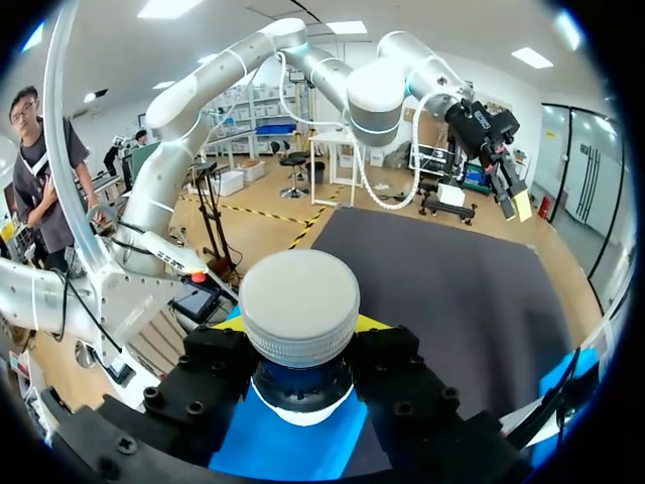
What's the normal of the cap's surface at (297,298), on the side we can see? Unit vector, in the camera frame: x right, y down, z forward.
(0.06, -0.67, -0.74)
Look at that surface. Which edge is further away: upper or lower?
Upper
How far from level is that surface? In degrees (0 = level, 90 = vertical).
12 degrees
